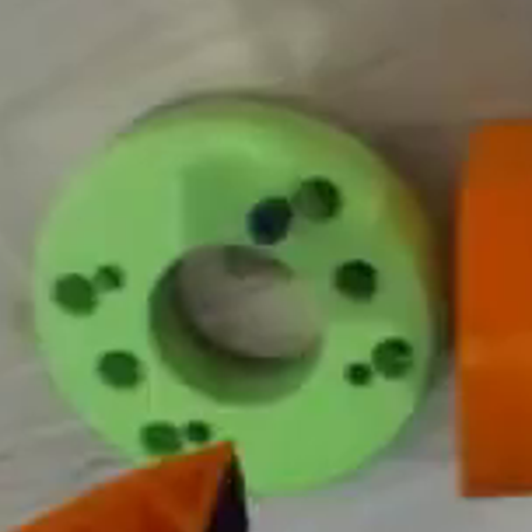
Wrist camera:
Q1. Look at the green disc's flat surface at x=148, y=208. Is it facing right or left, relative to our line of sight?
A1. left

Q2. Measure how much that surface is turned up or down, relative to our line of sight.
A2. down by 20°

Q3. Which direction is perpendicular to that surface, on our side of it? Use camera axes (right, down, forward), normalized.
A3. [-0.21, 0.37, -0.91]

